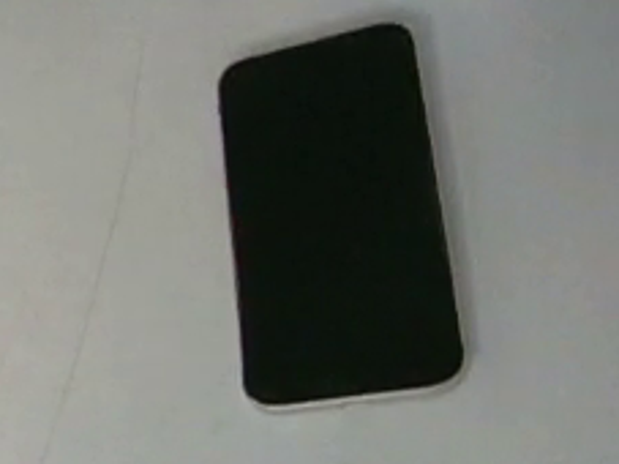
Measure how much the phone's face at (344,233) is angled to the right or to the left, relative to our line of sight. 8 deg left
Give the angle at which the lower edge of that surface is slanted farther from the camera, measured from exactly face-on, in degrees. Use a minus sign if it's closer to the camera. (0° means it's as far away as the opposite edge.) -28
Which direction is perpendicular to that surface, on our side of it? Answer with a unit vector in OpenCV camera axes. [-0.15, -0.46, -0.88]
